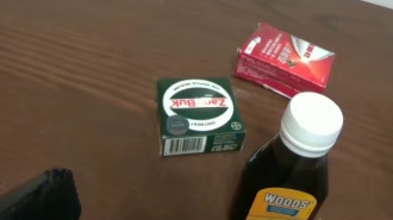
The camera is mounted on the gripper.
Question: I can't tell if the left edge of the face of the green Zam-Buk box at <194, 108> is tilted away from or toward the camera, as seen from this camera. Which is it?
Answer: toward

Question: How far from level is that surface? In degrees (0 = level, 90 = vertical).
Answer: 5°

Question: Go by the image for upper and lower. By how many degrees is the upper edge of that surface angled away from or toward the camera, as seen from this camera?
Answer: away by 40°

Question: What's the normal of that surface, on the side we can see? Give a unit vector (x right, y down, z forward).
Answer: [0.12, -0.64, -0.76]

